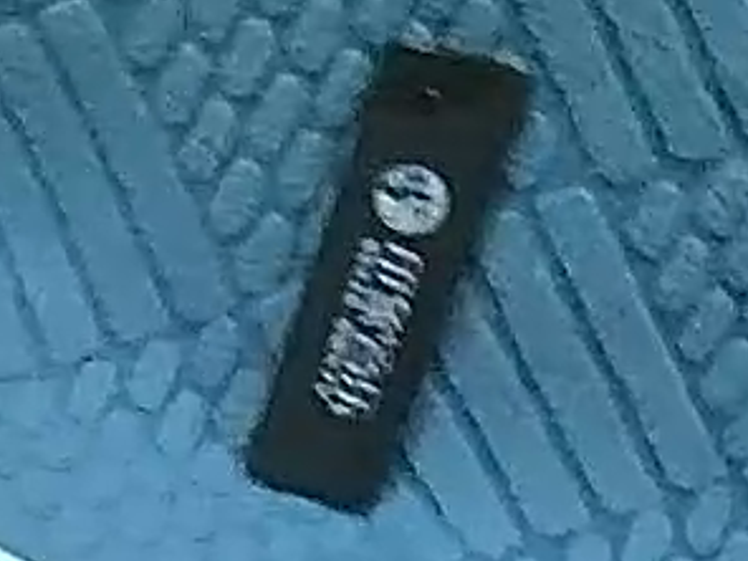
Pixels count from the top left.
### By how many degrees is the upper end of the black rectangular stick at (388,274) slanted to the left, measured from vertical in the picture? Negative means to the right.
-20

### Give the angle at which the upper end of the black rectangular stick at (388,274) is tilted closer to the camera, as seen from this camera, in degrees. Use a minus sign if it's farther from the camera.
6

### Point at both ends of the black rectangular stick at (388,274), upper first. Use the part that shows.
(471,51) and (308,502)

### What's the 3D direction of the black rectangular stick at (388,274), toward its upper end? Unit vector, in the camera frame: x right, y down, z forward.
x=0.31, y=-0.95, z=-0.10

